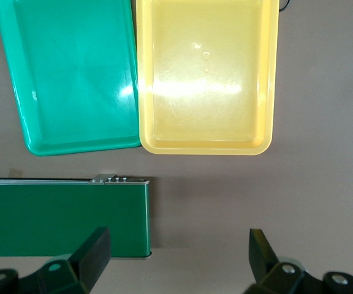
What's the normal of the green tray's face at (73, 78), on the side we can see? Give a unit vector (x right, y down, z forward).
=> [-0.09, 0.16, -0.98]
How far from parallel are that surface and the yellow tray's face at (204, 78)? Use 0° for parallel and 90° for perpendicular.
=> 0°
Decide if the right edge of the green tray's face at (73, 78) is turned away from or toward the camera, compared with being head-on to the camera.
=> toward the camera
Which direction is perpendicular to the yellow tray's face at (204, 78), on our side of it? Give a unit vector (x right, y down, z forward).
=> [-0.09, 0.15, -0.98]
